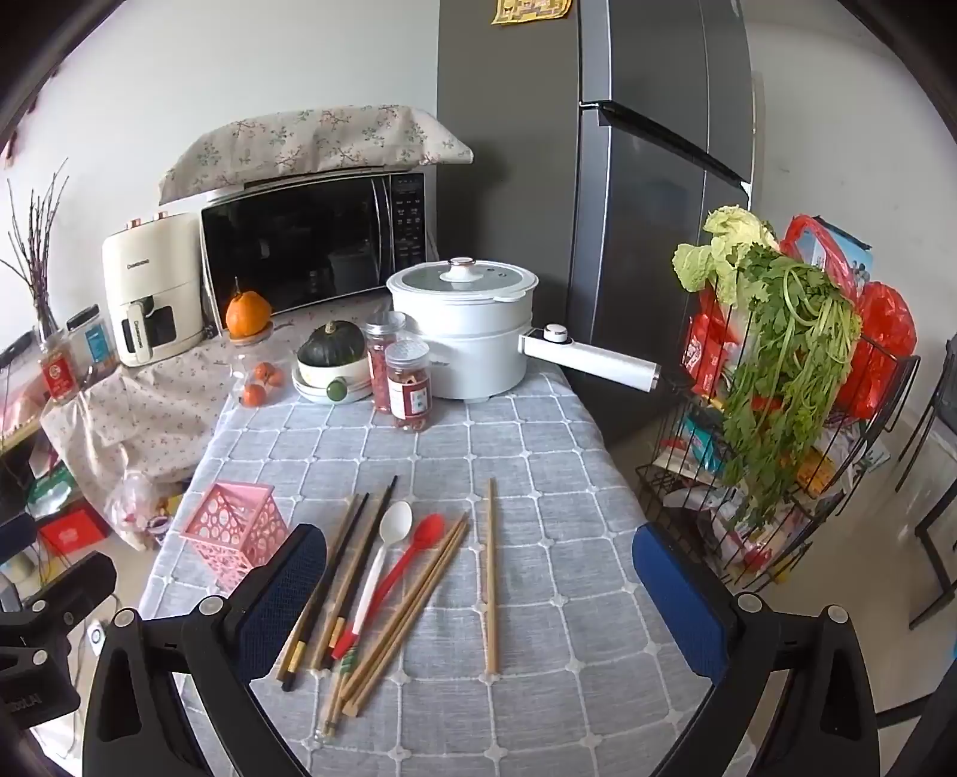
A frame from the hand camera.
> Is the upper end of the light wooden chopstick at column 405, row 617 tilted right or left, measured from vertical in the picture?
right
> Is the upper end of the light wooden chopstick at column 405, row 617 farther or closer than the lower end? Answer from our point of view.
farther
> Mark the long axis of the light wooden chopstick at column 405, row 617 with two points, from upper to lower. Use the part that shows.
column 466, row 517 and column 342, row 712
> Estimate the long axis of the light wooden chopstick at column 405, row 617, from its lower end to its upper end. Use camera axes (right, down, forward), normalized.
[0.39, -0.44, 0.81]
